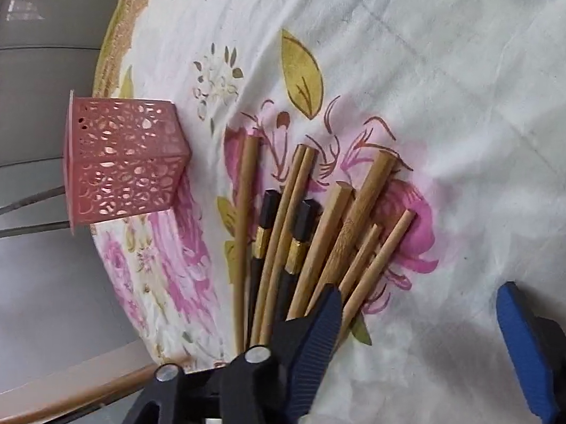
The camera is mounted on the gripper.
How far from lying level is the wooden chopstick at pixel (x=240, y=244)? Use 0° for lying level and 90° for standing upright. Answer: 1°
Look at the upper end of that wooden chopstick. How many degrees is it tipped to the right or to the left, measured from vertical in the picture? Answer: Right by 3°
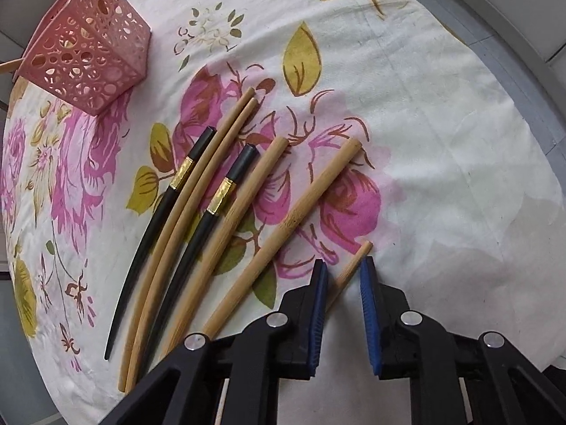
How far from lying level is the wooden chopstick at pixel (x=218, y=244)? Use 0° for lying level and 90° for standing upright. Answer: 1°
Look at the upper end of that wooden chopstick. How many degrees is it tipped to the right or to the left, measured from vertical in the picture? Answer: Right by 28°
